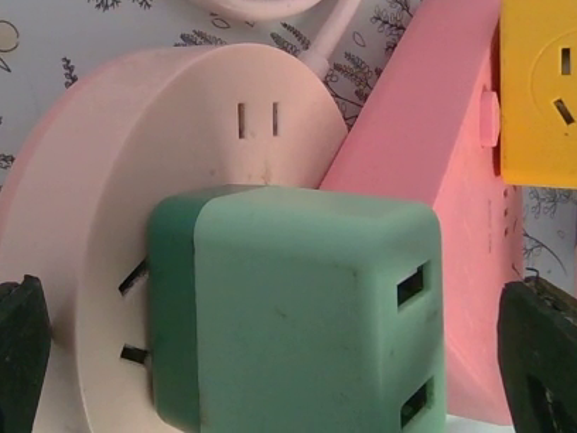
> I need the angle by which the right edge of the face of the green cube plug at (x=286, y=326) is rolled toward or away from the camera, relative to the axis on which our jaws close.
Toward by 30°.
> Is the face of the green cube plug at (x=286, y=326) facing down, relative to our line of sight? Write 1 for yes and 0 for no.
1
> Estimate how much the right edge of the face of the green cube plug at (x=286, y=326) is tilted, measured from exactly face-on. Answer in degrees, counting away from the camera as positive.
-31
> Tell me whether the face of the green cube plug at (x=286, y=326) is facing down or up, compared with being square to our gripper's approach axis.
Up.
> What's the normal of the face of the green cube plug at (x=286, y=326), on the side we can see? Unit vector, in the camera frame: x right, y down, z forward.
x=-0.48, y=0.16, z=-0.86
